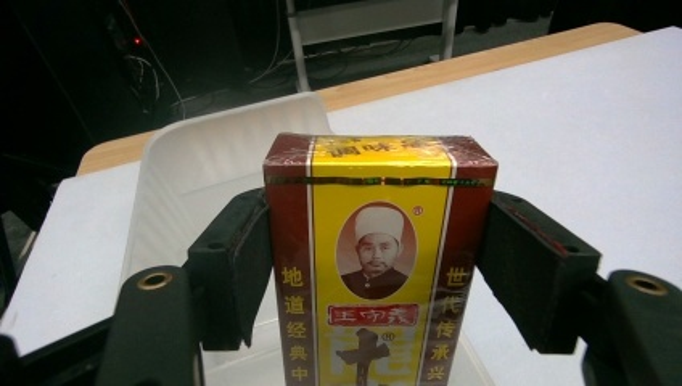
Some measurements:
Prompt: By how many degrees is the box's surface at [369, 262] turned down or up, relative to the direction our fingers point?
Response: 5 degrees down

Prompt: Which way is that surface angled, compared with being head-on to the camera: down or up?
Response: Down

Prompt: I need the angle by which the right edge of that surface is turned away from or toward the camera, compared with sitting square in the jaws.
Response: 0 degrees

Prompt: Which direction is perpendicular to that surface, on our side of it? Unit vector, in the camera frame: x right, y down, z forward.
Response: x=0.00, y=0.38, z=-0.92

